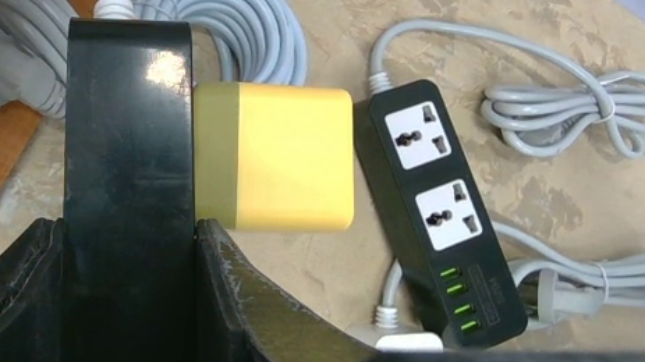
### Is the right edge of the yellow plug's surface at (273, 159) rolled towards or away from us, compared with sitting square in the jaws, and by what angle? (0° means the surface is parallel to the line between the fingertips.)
away from us by 1 degree

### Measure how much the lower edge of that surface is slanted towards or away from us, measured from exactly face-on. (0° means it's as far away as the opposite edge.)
towards us by 9 degrees

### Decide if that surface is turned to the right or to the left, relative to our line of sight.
to the right

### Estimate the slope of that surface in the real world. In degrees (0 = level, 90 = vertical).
17 degrees

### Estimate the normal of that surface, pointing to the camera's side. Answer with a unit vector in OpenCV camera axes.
(0.28, -0.12, -0.95)

